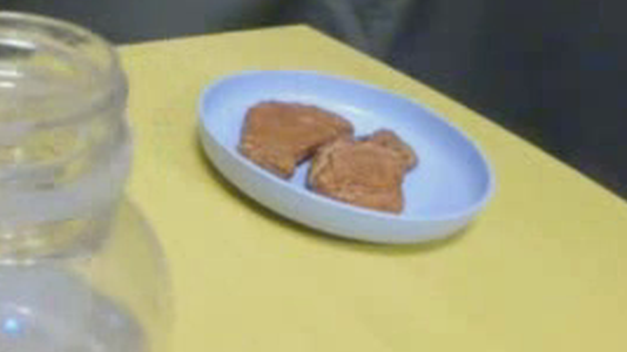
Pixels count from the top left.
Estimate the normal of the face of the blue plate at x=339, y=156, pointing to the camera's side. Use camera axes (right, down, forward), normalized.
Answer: [0.28, -0.82, -0.49]
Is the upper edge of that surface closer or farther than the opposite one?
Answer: farther
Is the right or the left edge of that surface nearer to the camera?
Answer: the left edge
